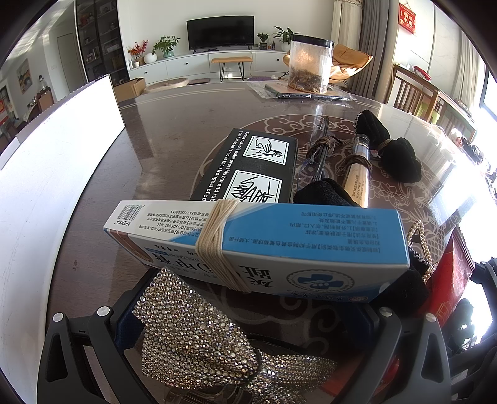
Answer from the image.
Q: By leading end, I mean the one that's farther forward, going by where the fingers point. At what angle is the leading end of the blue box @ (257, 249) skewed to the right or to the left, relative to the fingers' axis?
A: 71 degrees to the left
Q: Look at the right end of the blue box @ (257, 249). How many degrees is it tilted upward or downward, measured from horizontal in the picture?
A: 7 degrees downward
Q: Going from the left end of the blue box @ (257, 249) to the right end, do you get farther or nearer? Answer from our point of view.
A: nearer
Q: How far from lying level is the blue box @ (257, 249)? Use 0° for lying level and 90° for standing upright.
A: 12 degrees
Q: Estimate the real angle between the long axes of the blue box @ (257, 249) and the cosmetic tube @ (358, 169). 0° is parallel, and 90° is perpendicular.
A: 77 degrees
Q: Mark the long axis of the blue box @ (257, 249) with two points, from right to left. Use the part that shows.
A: (410, 260) and (104, 222)
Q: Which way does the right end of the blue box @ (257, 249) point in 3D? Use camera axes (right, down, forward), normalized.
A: (0.96, 0.05, -0.29)
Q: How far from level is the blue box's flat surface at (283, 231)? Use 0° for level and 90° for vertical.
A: 13 degrees
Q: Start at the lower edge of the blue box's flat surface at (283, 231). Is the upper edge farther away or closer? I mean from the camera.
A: farther away
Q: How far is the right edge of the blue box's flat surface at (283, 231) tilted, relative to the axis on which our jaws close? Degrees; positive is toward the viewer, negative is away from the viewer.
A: 14
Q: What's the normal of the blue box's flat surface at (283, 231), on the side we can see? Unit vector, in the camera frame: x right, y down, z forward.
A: (-0.21, -0.65, -0.73)
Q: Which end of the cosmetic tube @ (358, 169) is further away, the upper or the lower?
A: the upper end
